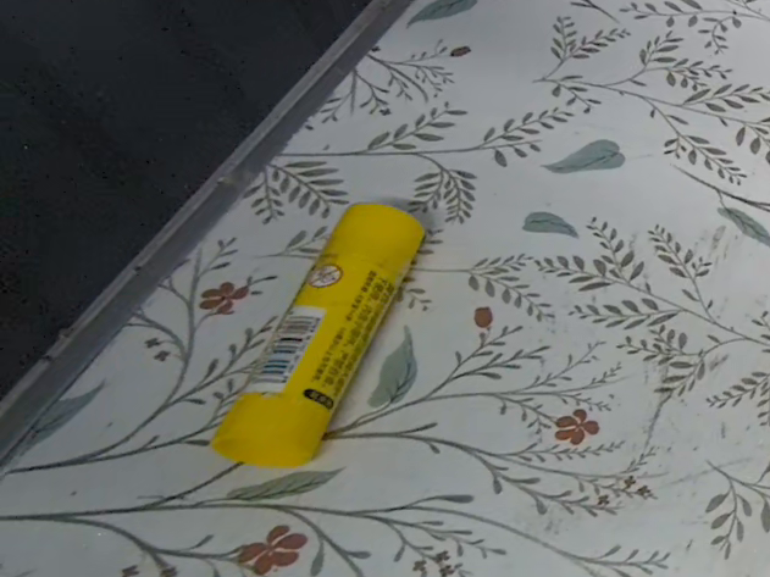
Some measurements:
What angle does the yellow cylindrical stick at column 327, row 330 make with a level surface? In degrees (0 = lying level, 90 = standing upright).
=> 1°.
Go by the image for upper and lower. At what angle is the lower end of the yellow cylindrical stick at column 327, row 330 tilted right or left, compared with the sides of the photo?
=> 29° left.
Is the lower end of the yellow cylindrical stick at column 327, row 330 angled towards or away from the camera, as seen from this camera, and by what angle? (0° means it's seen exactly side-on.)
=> 24° towards.
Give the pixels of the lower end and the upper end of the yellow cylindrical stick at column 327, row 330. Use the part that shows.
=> column 252, row 465 and column 396, row 208
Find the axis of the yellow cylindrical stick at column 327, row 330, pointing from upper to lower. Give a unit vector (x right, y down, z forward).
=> [-0.34, 0.83, -0.44]
